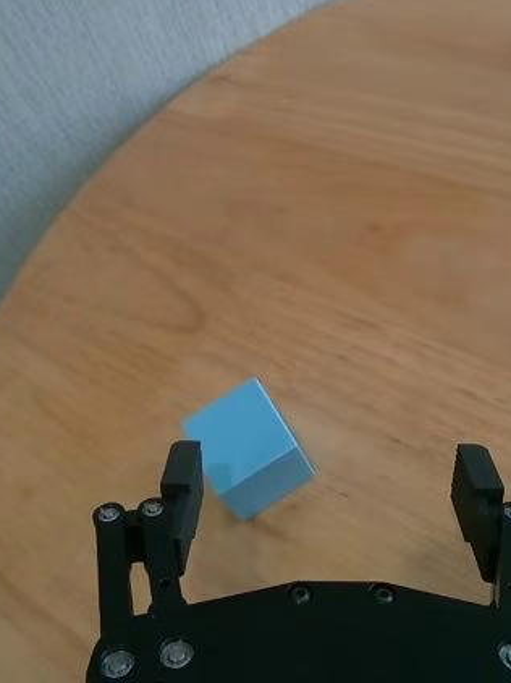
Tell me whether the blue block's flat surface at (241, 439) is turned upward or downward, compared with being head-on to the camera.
upward

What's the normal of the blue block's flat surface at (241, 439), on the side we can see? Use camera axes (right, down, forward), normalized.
x=-0.26, y=-0.47, z=-0.84

